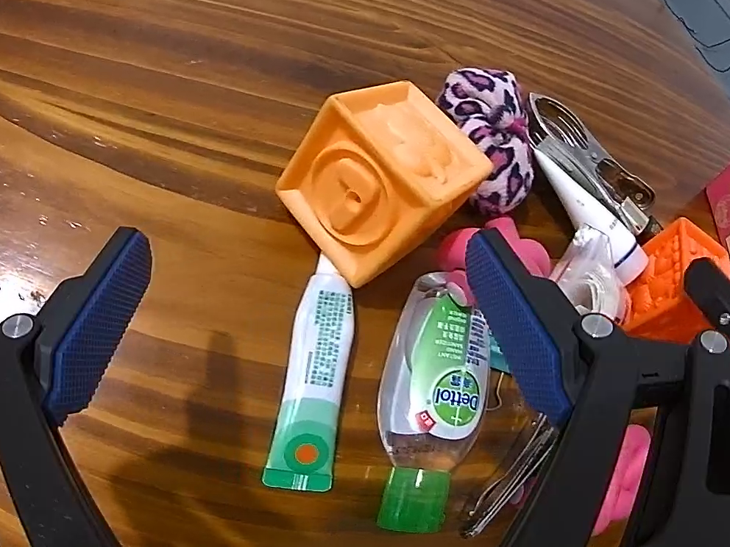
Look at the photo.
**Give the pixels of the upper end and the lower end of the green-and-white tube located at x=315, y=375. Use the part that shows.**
x=335, y=257 and x=293, y=491

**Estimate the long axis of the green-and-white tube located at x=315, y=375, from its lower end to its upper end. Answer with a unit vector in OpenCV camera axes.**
[0.11, -0.93, 0.35]

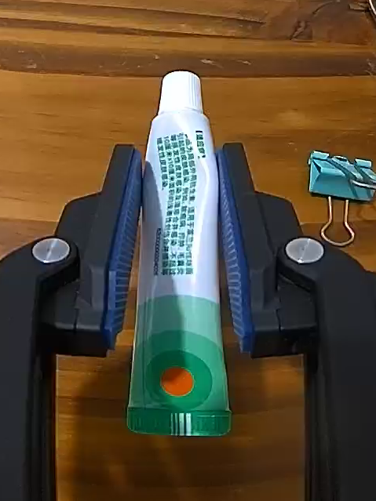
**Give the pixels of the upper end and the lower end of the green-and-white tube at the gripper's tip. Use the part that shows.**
x=179, y=71 and x=179, y=436

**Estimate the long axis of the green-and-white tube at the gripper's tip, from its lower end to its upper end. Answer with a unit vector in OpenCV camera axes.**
[-0.01, -0.90, 0.43]

